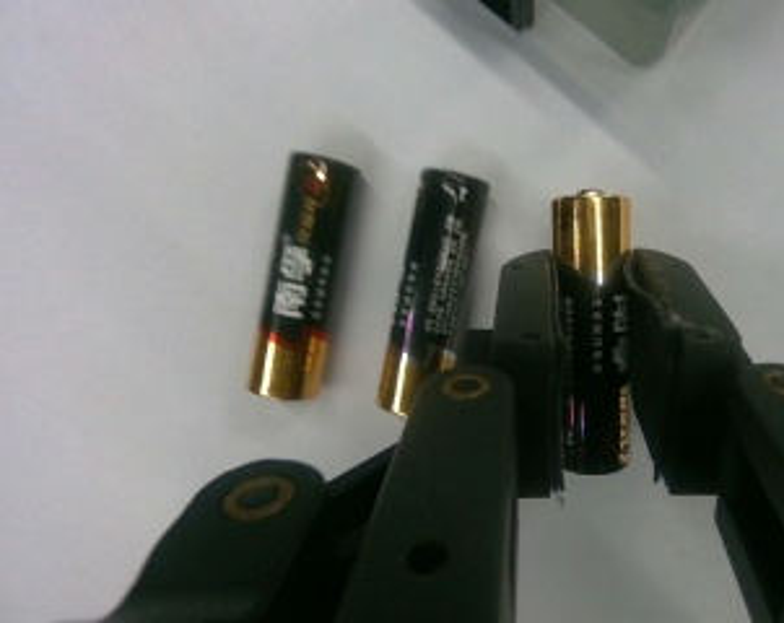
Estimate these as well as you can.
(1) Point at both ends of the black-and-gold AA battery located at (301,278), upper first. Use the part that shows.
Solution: (320,157) and (283,399)
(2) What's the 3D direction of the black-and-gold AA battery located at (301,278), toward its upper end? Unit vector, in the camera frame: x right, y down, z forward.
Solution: (0.16, -0.98, -0.13)
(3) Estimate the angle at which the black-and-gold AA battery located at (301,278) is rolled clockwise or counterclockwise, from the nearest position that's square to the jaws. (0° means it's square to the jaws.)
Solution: 11 degrees clockwise
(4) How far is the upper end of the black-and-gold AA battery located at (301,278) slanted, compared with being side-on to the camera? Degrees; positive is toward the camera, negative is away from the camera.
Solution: 6
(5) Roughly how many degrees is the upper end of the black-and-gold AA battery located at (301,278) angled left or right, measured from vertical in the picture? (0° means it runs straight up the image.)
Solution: 9 degrees right
